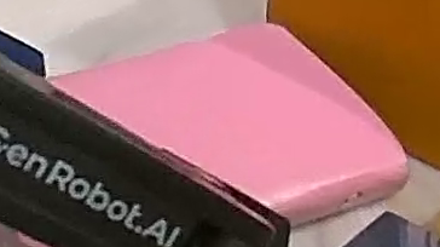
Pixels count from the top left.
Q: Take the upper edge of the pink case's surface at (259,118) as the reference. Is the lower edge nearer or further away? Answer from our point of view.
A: Nearer
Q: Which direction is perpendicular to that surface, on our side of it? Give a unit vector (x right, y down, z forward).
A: (0.05, -0.78, -0.63)
